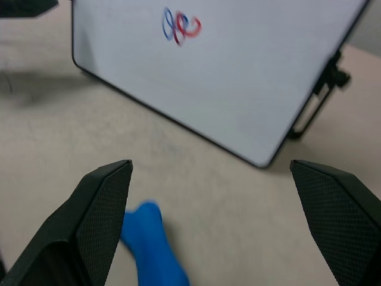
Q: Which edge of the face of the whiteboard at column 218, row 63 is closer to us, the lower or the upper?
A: The upper edge
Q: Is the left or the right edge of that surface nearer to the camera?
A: The right edge
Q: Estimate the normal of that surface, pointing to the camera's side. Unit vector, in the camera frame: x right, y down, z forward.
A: (-0.50, 0.41, -0.77)
